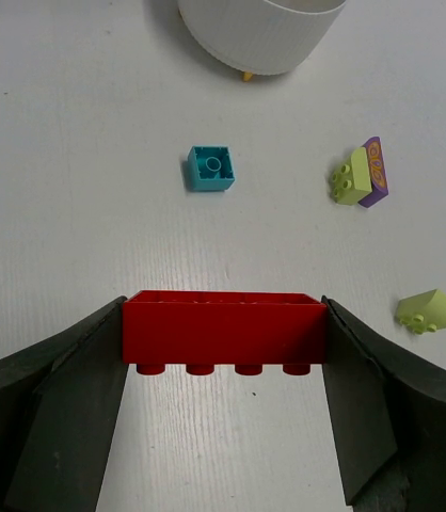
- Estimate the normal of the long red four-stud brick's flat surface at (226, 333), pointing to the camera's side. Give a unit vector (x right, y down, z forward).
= x=0.01, y=-0.03, z=-1.00
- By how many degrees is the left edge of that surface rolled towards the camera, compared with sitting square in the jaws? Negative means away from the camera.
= 3
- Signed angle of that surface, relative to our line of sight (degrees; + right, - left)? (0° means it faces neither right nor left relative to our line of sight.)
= 1
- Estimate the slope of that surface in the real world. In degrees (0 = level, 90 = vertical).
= 24 degrees.
